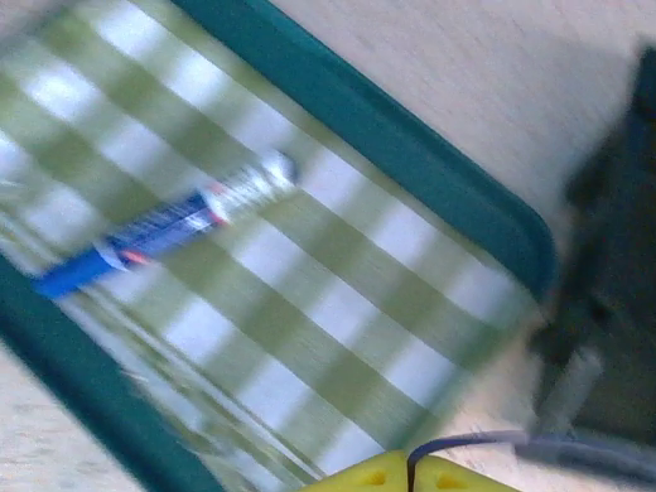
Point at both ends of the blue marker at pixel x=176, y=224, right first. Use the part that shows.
x=295, y=167 and x=37, y=291
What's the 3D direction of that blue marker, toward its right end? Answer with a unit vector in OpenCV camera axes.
(0.89, -0.46, 0.08)
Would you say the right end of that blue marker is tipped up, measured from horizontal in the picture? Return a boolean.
true
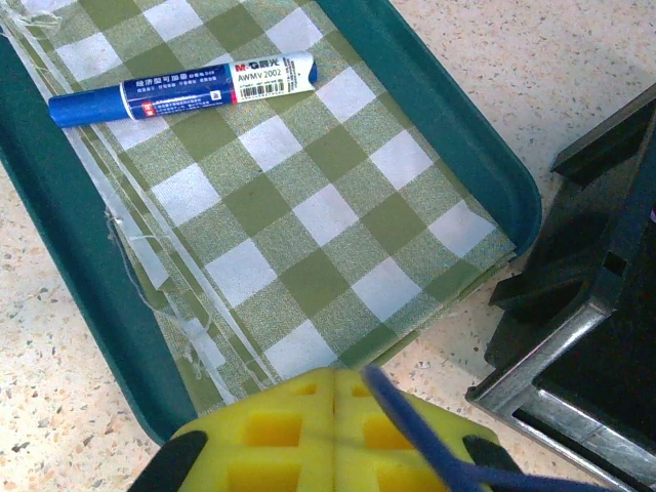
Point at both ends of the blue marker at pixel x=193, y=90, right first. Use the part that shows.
x=317, y=69 and x=51, y=115
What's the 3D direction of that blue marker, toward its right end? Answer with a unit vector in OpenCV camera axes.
(0.96, -0.23, 0.15)
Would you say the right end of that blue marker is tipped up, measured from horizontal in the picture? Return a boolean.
true
